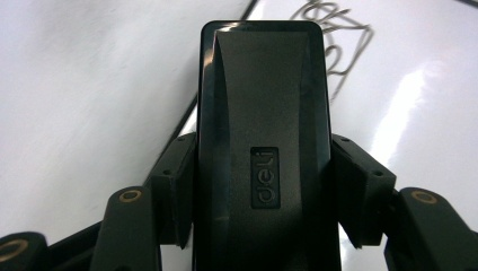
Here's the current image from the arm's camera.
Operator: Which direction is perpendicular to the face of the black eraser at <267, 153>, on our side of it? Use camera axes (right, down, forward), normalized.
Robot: [0.01, -0.20, -0.98]
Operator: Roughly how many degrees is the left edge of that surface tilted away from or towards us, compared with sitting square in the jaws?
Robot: towards by 1°
